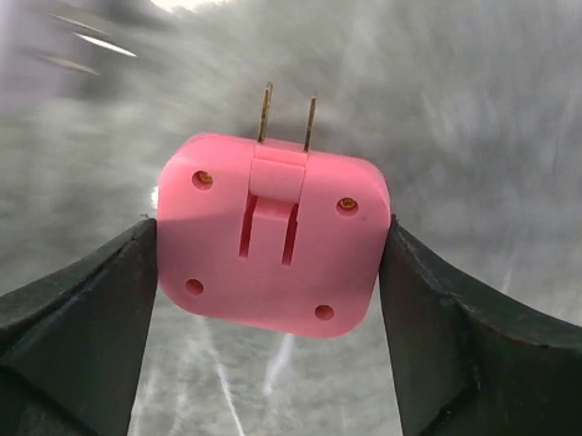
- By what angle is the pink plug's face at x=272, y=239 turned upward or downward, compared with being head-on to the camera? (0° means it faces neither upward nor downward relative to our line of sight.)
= downward by 29 degrees
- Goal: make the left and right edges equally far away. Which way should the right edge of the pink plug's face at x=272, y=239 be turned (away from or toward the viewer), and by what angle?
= turn it away from the viewer by 10 degrees
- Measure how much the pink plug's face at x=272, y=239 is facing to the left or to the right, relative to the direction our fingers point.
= to the left by 7 degrees
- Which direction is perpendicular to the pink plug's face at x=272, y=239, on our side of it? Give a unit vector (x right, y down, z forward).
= x=-0.11, y=0.45, z=-0.89
